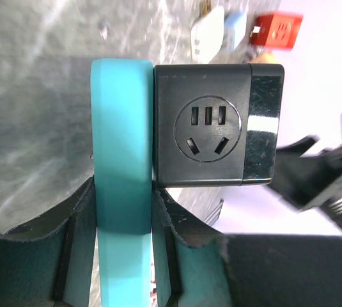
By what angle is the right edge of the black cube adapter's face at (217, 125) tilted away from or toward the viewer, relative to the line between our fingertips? 1 degree away from the viewer
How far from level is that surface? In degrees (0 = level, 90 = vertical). 55 degrees
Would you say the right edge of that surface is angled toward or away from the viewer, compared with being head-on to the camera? away from the viewer
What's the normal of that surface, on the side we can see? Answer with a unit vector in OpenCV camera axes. (0.14, 0.17, -0.98)
